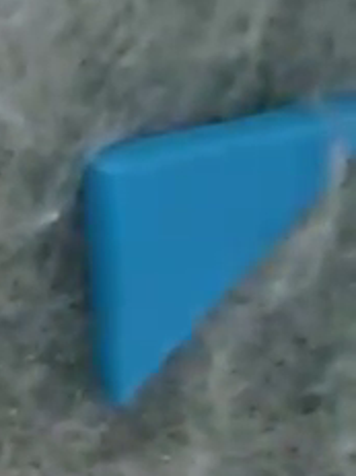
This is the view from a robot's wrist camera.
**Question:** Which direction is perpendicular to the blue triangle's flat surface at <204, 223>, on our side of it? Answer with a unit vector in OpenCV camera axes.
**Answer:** [0.41, 0.32, -0.86]

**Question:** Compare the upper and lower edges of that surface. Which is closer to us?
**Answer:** upper

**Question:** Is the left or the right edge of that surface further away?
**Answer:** right

